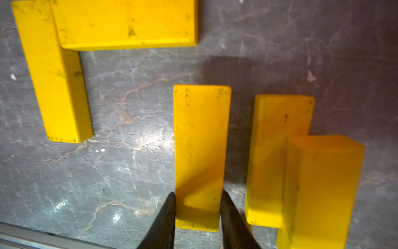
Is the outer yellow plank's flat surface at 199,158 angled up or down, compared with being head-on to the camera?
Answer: Down
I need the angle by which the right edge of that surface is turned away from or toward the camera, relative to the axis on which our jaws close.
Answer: Toward the camera by 3 degrees
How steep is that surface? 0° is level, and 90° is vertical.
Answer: 5 degrees
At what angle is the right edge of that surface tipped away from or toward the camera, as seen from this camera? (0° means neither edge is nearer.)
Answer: Toward the camera by 2 degrees
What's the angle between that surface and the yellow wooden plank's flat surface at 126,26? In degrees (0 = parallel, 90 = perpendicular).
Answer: 6 degrees
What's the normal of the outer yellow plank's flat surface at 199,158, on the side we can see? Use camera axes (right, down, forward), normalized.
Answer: (-0.04, 0.25, -0.97)
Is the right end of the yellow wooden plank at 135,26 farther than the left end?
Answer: No
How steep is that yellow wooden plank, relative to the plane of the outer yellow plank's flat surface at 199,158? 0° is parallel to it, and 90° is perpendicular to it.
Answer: 6 degrees
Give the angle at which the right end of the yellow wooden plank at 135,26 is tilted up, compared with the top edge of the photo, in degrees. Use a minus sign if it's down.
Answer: 2
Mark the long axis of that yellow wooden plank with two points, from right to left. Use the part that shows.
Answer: 197,25 and 54,29
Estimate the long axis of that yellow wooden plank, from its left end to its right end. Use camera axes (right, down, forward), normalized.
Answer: (0.99, 0.07, -0.13)
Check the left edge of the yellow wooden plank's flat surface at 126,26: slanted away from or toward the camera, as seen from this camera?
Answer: Away from the camera
